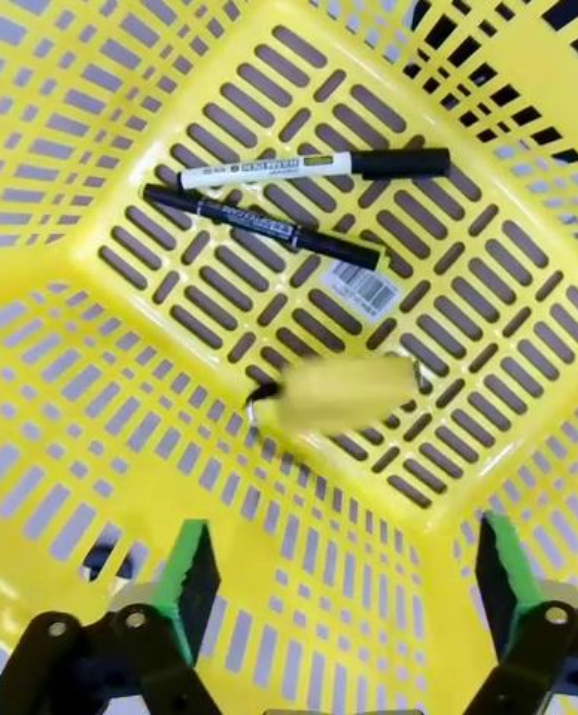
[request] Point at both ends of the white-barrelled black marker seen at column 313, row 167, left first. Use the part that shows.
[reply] column 178, row 180 and column 449, row 162
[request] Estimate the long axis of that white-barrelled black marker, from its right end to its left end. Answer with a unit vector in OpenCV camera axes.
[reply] [-0.98, 0.02, 0.20]
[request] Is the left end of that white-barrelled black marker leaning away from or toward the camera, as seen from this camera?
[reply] away
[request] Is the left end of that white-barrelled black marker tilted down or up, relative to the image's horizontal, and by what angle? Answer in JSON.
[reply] {"direction": "down", "degrees": 4}
